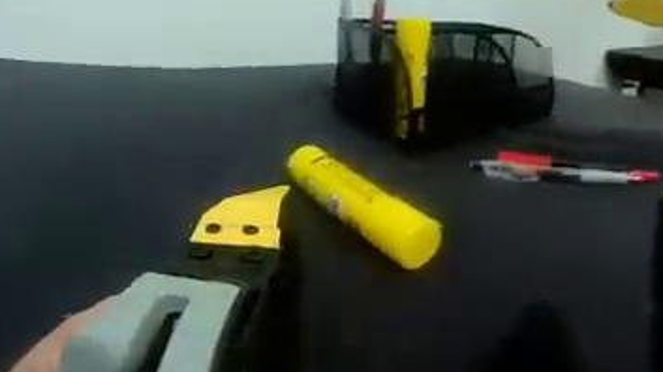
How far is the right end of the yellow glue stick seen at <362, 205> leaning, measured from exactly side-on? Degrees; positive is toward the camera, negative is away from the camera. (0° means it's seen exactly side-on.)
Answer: 45
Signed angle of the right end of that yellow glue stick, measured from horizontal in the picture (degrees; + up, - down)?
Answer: -36
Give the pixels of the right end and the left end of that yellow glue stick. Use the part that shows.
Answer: <435, 253> and <294, 151>
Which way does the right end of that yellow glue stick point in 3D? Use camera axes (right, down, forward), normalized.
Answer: [0.53, 0.42, -0.74]
